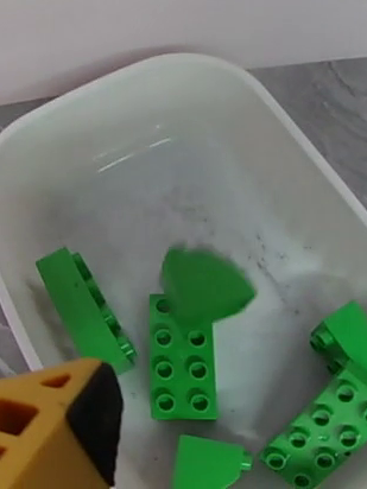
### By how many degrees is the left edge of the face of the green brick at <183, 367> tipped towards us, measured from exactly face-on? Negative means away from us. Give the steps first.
Normal (right, down, forward): (-0.05, -0.37, -0.93)
Result: -4

